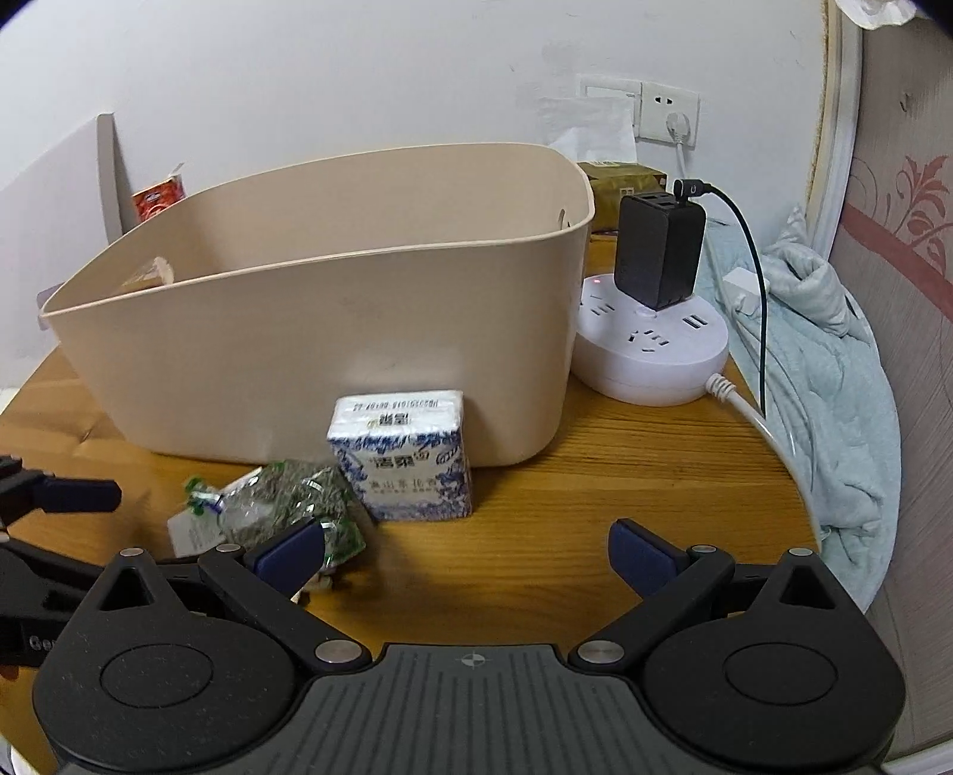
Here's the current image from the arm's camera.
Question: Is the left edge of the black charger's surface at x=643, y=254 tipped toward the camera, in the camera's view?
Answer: No

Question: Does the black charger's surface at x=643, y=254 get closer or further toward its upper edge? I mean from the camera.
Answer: Closer

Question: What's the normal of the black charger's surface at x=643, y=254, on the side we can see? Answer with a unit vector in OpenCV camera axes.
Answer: x=-0.86, y=0.36, z=-0.37

